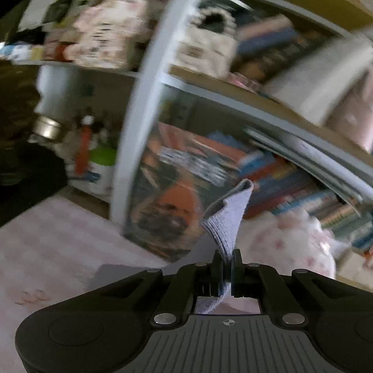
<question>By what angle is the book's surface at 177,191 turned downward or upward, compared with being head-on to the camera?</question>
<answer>2 degrees down</answer>
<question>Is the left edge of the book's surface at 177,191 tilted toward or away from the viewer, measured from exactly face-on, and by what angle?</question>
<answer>23 degrees away</answer>
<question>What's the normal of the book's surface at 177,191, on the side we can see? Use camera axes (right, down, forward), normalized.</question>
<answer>(-0.35, 0.01, -0.94)</answer>
